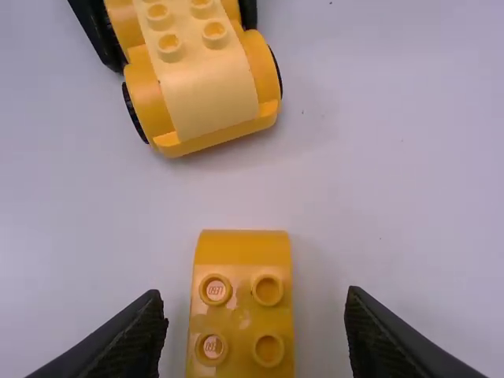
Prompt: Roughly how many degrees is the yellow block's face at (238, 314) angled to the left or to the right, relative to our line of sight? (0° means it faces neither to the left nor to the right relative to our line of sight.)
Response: 4 degrees left.

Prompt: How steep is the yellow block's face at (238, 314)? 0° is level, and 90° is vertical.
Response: 4 degrees.

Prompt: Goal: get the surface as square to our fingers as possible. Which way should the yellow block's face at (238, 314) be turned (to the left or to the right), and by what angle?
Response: Turn it 1 degree right.

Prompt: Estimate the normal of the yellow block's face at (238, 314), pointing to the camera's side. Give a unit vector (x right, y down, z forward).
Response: [-0.03, -0.31, -0.95]

